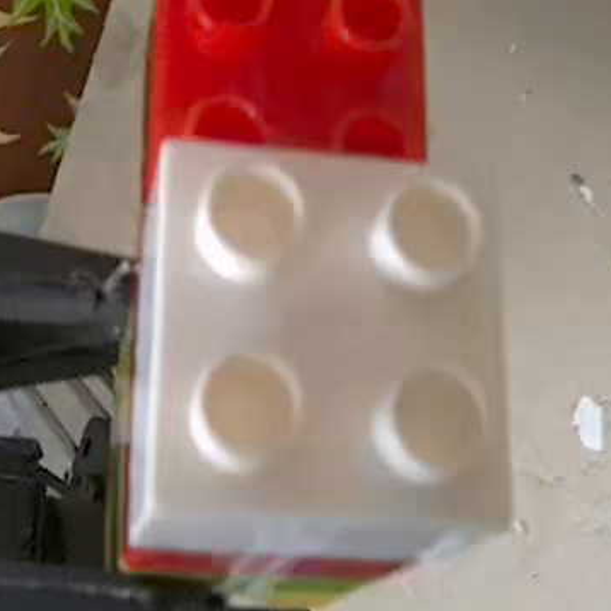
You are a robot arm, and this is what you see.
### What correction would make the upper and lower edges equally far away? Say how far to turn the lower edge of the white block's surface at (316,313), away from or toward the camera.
turn it away from the camera by 13 degrees

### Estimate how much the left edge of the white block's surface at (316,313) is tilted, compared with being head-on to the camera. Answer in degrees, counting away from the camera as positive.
-5

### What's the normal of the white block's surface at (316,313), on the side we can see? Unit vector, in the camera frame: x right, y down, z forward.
x=0.08, y=-0.22, z=-0.97

